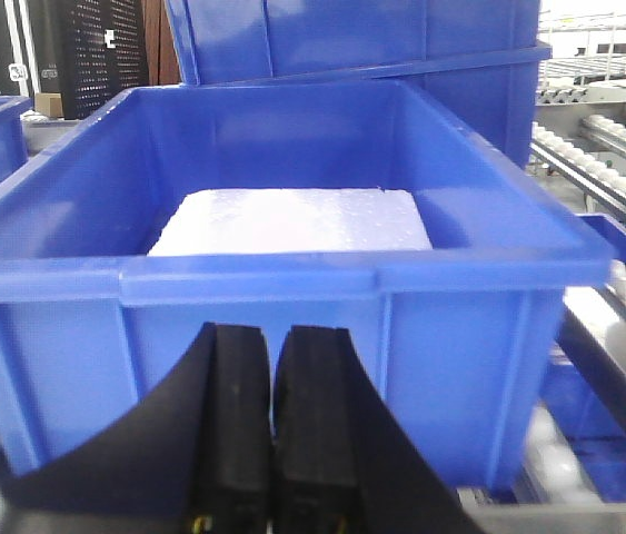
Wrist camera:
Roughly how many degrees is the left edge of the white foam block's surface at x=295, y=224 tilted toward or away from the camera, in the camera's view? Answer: 4° away
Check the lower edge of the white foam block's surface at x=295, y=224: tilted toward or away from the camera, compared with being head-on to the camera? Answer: toward
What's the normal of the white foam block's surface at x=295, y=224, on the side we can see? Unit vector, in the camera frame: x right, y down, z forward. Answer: (-0.01, -0.89, -0.46)
